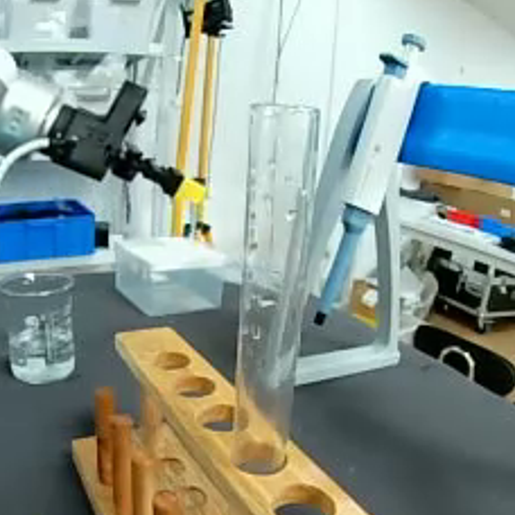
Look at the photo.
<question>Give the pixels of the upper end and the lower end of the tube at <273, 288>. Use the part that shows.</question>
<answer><284, 104> and <257, 472></answer>
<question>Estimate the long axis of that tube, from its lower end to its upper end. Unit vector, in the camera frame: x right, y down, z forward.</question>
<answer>(0.06, -0.96, -0.26)</answer>
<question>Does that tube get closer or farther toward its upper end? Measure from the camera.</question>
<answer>closer</answer>
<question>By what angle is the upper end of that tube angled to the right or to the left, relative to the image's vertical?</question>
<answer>4 degrees right</answer>
